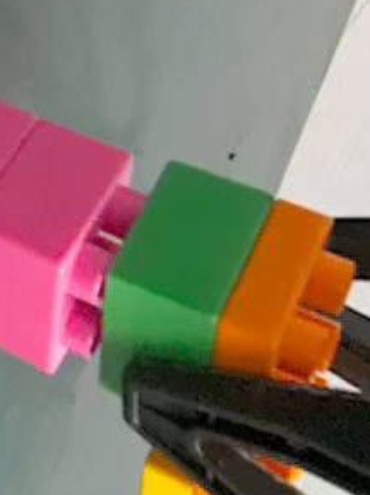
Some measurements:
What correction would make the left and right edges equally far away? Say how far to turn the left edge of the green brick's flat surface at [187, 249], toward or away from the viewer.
Turn it 19° away from the viewer.
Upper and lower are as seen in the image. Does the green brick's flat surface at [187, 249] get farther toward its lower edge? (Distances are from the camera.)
No.
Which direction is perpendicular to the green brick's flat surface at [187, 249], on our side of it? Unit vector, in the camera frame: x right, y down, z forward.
x=0.29, y=-0.48, z=-0.83
